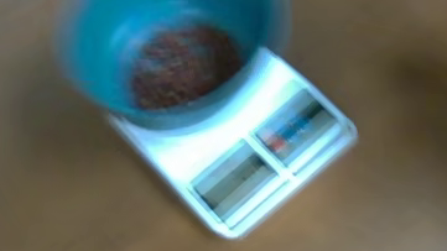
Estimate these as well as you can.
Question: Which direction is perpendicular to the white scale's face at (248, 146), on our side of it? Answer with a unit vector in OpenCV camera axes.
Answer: [0.01, -0.42, -0.91]

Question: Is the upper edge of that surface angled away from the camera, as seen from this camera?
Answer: yes

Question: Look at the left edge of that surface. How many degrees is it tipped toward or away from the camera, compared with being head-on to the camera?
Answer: toward by 4 deg

